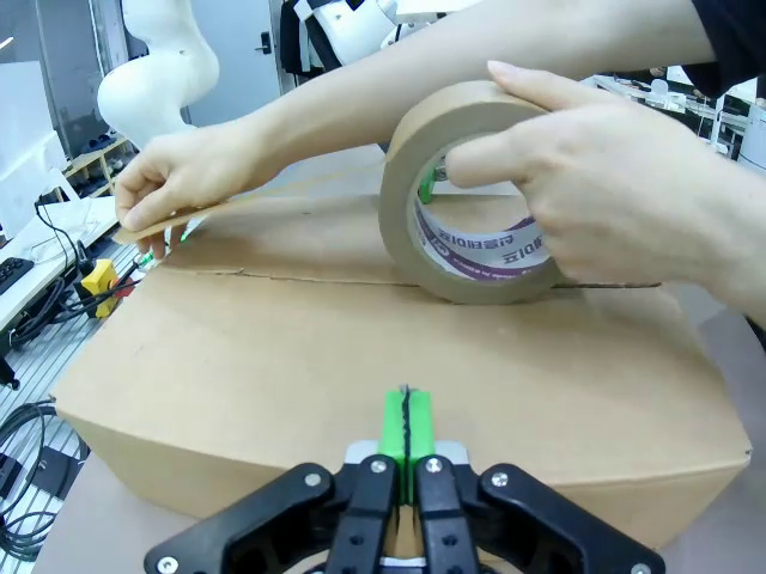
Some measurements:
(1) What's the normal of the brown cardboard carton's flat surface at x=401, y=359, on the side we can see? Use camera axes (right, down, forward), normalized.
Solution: (-0.07, -0.80, -0.59)
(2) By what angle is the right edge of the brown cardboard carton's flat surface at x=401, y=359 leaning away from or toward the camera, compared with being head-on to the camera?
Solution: 3° toward the camera
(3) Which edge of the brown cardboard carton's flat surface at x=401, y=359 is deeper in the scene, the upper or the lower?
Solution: the upper edge
